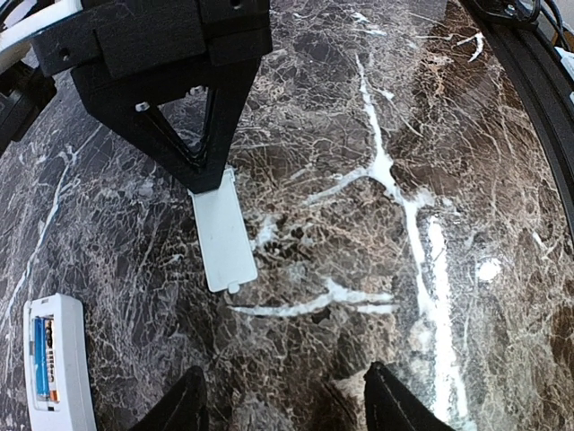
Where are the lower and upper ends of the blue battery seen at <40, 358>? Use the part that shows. <44, 399> and <40, 318>
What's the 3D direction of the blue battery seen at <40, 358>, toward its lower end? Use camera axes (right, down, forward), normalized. (0.24, 0.85, -0.47)
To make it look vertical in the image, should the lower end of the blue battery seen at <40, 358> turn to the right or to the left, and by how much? Turn it 3° left.
